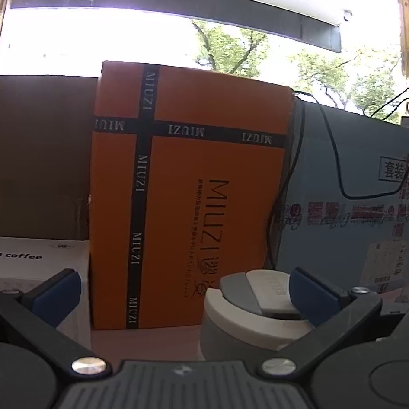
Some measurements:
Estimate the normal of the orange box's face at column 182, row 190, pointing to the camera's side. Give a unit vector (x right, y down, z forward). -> (0.34, 0.29, -0.89)
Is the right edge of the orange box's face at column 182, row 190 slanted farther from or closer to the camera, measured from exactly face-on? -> Farther from the camera
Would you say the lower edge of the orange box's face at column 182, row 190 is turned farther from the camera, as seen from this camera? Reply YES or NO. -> YES
